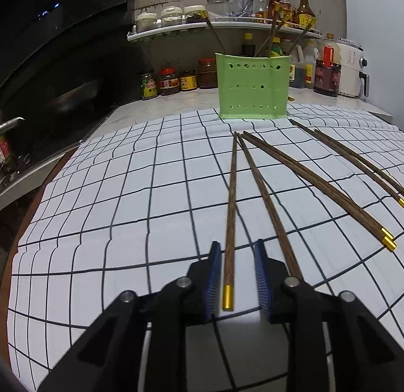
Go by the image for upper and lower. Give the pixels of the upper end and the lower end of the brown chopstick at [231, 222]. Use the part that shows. [235, 133] and [227, 311]
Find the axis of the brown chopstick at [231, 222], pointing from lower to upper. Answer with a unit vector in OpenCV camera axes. x=0.15, y=-0.66, z=0.74
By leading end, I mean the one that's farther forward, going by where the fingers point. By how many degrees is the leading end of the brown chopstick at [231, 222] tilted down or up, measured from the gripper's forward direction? 28° up.
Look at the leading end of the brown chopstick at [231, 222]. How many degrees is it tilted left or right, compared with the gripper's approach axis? 1° right.
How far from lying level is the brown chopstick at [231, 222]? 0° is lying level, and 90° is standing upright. 1°.
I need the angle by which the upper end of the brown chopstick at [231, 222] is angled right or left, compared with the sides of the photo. 2° right.
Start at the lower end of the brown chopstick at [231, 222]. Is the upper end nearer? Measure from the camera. Nope.
